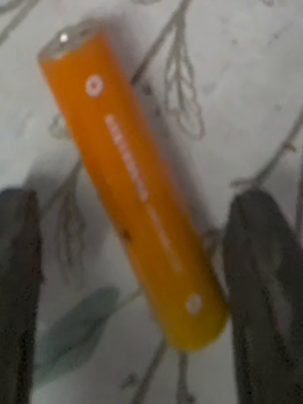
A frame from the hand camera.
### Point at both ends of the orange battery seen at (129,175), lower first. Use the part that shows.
(207,344) and (62,32)

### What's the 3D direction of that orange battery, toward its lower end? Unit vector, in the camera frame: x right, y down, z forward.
[0.44, 0.80, 0.40]

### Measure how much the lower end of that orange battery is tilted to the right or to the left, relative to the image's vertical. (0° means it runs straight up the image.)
To the right by 25 degrees

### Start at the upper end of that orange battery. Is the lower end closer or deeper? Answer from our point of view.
Deeper

